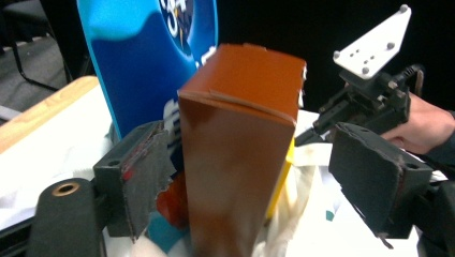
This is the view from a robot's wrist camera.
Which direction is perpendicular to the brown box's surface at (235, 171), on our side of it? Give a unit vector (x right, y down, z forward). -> x=-0.27, y=0.61, z=-0.75
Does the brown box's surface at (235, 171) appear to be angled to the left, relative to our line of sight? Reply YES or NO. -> YES
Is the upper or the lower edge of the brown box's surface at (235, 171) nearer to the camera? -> The upper edge.
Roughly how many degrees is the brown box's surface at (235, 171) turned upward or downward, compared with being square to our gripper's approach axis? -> Downward by 22 degrees.
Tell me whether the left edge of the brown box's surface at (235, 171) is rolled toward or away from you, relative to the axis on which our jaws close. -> Away from me.
